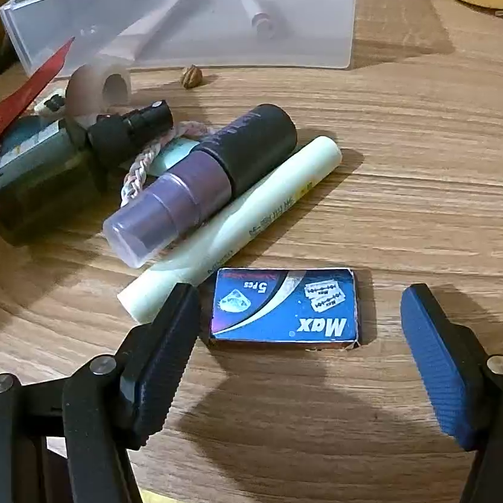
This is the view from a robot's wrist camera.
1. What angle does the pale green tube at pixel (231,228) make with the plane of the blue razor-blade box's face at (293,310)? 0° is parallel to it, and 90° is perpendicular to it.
1 degree.
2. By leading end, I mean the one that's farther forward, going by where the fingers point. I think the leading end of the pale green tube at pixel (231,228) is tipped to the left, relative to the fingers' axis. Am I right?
No.
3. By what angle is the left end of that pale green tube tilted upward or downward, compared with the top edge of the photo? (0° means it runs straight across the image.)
Down by 39 degrees.
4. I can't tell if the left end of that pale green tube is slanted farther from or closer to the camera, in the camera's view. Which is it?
Closer.
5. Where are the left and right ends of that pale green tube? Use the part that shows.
(128,312) and (336,144)
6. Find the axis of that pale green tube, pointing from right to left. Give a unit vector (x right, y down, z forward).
(-0.73, 0.62, -0.27)
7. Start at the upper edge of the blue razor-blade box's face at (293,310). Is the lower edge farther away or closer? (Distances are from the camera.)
Closer.
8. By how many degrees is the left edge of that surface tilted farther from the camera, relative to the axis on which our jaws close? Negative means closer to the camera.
2
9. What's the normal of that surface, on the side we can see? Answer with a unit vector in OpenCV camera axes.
(-0.14, -0.49, -0.86)
